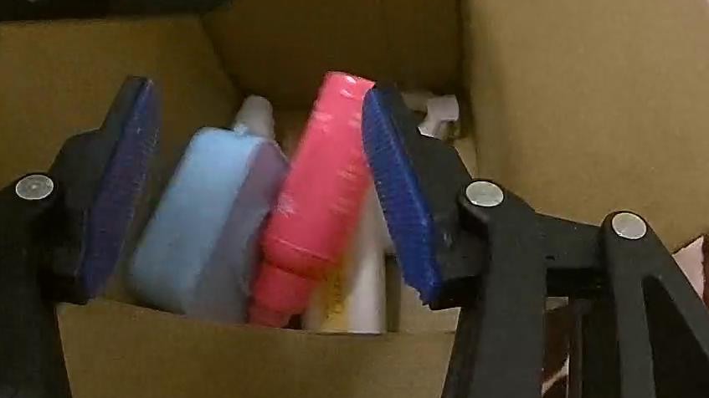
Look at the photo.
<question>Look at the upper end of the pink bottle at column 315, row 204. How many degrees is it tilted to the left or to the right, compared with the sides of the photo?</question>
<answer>18 degrees right</answer>
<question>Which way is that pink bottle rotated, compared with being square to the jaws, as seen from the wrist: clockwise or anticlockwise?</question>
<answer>clockwise</answer>
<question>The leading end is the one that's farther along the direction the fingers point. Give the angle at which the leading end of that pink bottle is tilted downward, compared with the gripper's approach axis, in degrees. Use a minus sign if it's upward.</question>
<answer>-59</answer>
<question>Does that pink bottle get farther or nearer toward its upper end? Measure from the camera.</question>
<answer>nearer</answer>
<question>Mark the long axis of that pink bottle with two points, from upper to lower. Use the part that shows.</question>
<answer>column 352, row 76 and column 272, row 329</answer>
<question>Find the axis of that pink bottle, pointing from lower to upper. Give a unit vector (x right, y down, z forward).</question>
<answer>x=0.27, y=-0.95, z=-0.13</answer>
